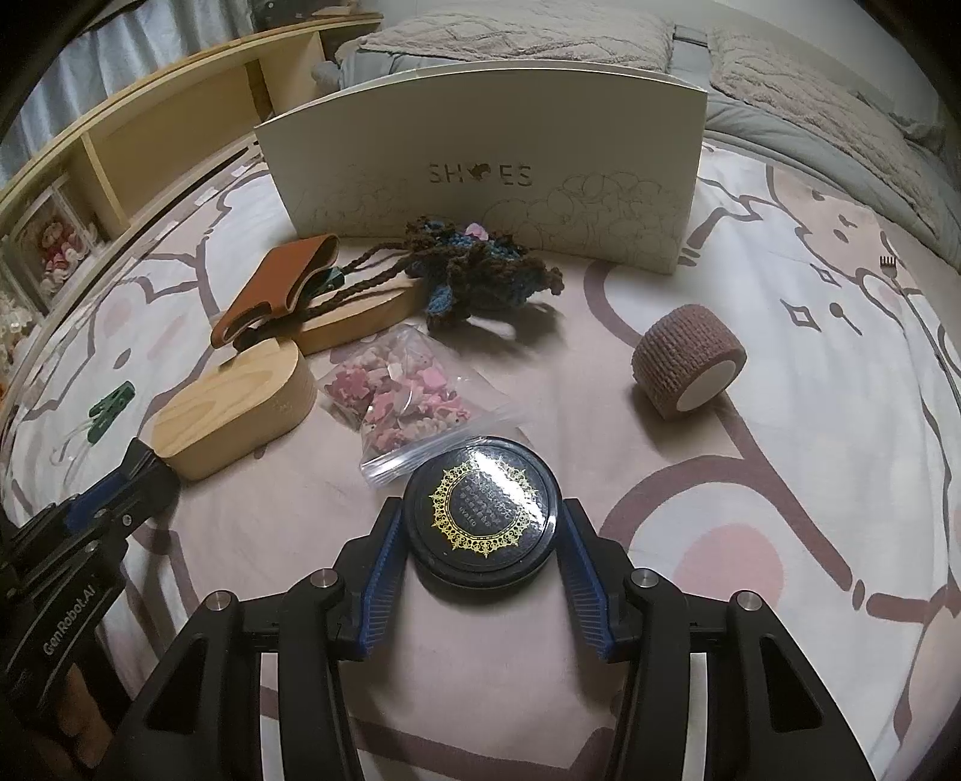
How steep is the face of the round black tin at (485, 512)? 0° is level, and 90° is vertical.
5 deg

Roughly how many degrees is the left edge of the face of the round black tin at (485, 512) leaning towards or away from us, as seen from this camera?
away by 3 deg

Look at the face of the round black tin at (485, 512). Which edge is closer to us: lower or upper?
lower

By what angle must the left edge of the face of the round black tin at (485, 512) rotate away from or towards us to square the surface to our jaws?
turn it towards us by 3 deg

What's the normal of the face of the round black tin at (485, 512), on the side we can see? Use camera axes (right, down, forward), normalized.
x=-0.06, y=-0.55, z=-0.83

